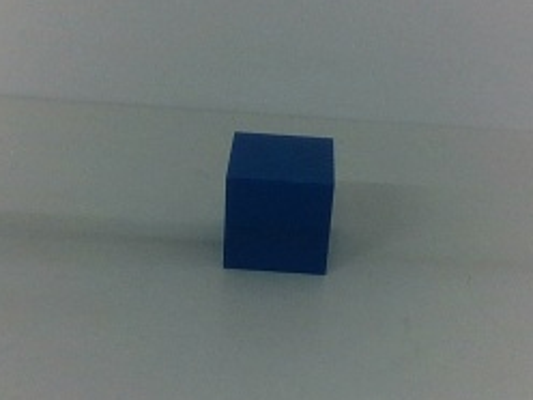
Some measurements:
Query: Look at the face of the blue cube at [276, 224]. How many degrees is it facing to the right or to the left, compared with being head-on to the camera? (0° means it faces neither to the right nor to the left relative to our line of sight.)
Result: Left by 2°
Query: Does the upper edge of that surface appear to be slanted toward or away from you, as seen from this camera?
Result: Toward
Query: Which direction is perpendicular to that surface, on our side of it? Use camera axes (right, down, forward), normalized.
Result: (-0.04, 0.51, -0.86)
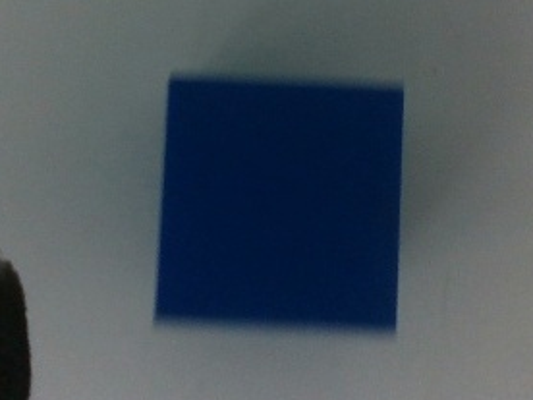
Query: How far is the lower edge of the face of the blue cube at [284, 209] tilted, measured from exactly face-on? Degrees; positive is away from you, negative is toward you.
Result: 1
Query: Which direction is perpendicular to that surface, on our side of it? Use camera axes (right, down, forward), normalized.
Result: (0.03, 0.00, -1.00)
